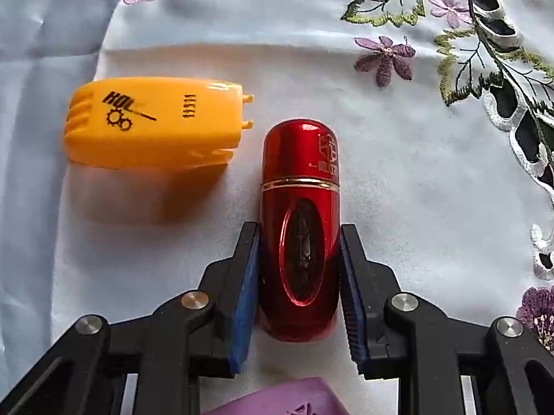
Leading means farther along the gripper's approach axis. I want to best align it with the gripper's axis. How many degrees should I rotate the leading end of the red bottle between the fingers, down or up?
turn it down by 59°
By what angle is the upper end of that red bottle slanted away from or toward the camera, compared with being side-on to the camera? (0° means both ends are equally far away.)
away by 2°
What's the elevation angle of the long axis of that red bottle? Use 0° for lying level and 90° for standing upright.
5°
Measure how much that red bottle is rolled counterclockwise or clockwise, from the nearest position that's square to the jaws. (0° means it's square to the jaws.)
0°
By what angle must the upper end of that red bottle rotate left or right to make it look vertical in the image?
0°
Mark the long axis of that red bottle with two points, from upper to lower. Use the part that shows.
(299, 119) and (299, 341)
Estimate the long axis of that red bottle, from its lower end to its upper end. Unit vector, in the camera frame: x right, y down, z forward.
[0.01, -1.00, 0.09]
